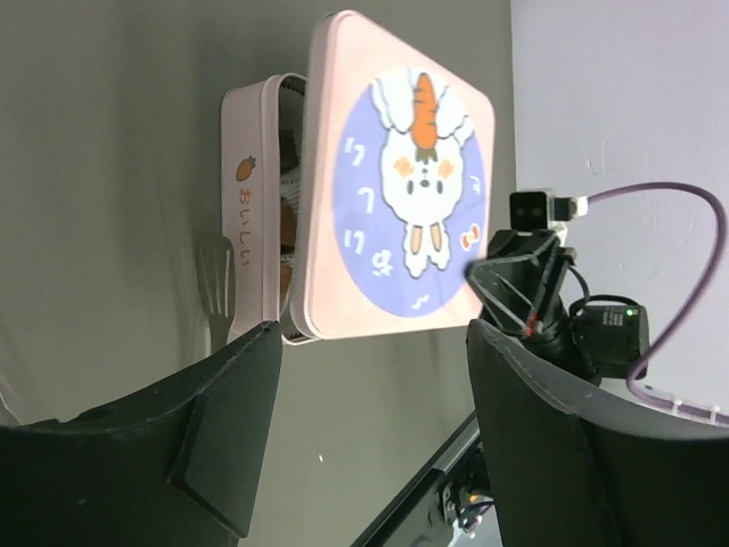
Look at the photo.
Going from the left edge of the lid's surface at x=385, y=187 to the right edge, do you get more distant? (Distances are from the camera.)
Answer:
Yes.
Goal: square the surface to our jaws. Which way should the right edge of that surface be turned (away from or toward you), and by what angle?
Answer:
Turn it toward me by 47°.
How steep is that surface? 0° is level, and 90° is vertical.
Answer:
8°.
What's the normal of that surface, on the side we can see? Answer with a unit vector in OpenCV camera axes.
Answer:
[0.71, 0.09, -0.70]
